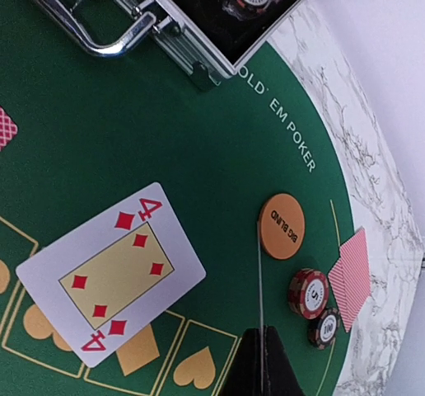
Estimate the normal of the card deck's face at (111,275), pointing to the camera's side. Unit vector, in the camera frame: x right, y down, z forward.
x=0.57, y=-0.06, z=-0.82

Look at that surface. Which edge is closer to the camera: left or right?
the left edge

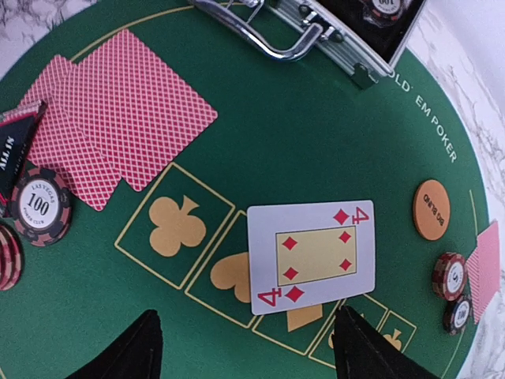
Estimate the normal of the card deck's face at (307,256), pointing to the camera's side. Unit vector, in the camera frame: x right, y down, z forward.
x=0.26, y=-0.10, z=-0.96

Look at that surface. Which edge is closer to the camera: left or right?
the left edge

